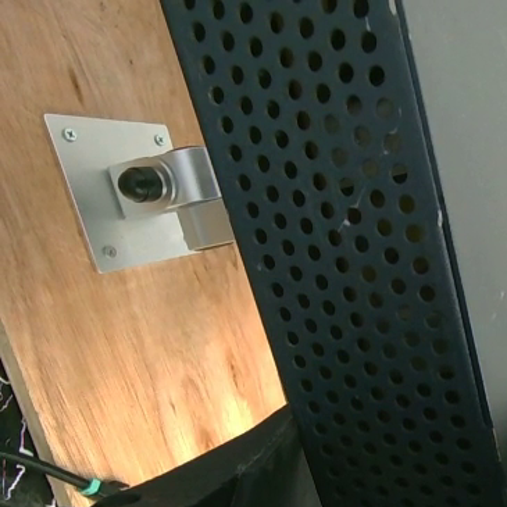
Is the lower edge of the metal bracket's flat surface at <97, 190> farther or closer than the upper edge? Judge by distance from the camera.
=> closer
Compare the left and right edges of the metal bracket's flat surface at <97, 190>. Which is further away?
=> the right edge
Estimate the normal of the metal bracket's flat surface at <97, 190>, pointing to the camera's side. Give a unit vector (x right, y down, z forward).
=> [0.79, -0.18, -0.59]
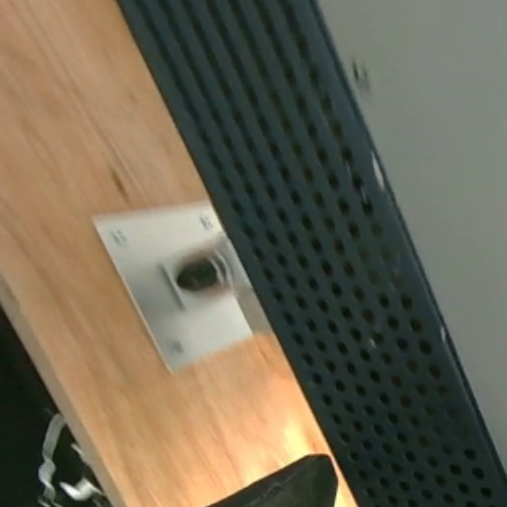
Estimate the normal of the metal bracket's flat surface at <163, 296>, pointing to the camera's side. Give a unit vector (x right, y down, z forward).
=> [0.70, -0.33, -0.64]
